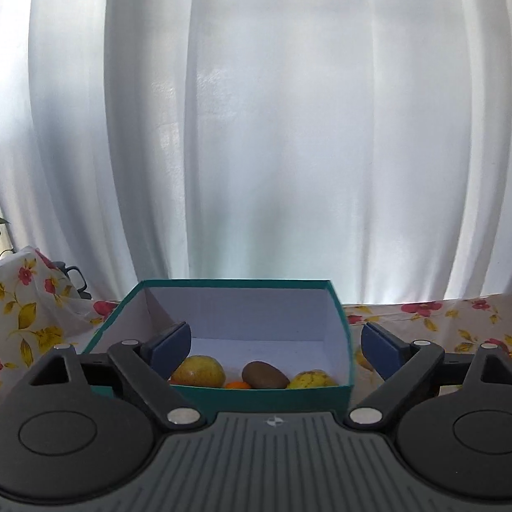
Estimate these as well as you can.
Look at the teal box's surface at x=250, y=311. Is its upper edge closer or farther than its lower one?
closer
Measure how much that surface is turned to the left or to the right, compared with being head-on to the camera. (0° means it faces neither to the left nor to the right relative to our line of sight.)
left by 8°
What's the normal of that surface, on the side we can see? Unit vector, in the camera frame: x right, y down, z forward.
(-0.10, 0.38, -0.92)
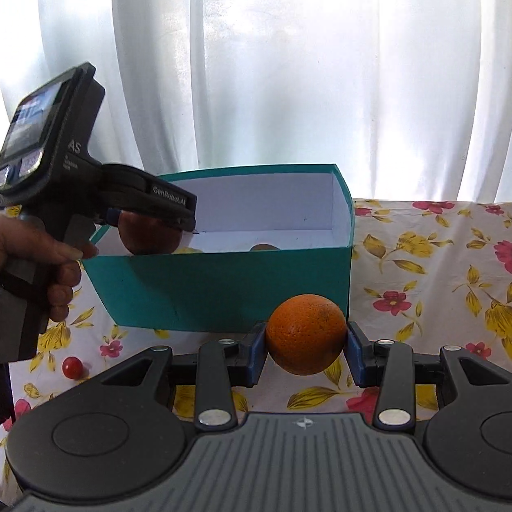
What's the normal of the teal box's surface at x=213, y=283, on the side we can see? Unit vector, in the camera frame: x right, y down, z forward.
(-0.13, 0.61, -0.79)
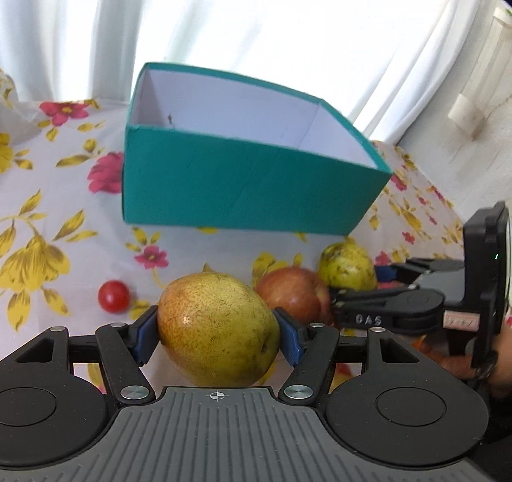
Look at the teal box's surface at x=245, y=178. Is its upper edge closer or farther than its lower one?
closer
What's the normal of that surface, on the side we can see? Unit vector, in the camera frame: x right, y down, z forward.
(0.23, 0.78, -0.58)
